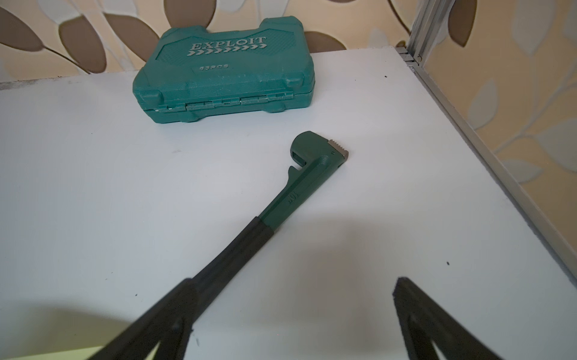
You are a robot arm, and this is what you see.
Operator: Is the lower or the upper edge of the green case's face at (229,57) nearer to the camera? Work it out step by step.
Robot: Normal (right, down, forward): x=-0.06, y=-0.58, z=-0.81
Result: lower
